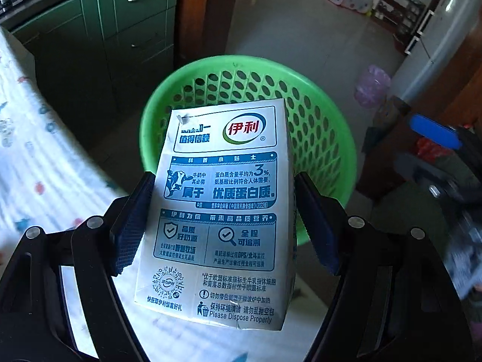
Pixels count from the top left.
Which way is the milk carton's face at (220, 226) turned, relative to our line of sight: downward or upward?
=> upward
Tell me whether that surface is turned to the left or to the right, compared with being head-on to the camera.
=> to the left
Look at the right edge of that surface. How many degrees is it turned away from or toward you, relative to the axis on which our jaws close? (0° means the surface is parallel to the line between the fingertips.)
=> toward me by 14°
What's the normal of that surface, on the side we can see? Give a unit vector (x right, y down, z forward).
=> [-0.18, -0.42, -0.89]
